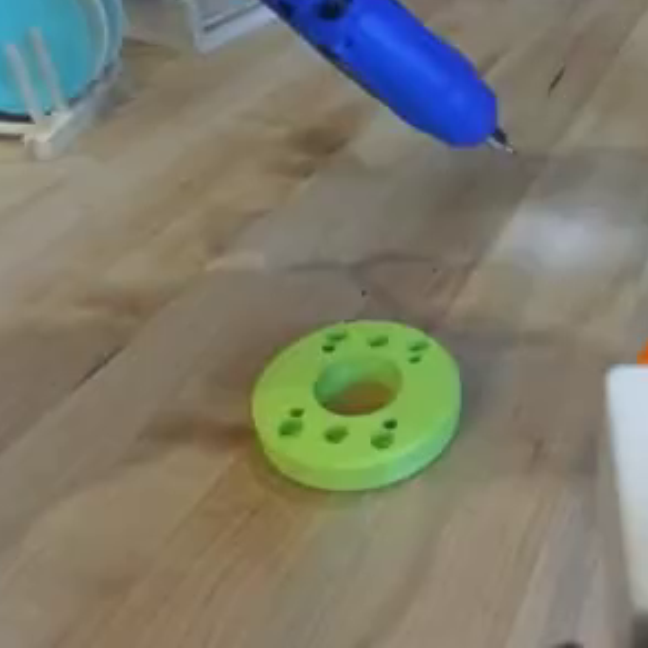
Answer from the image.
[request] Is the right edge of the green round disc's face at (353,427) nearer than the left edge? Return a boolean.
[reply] true
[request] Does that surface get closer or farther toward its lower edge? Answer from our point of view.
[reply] closer
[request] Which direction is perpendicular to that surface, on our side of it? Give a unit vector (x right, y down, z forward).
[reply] x=-0.12, y=-0.74, z=-0.66
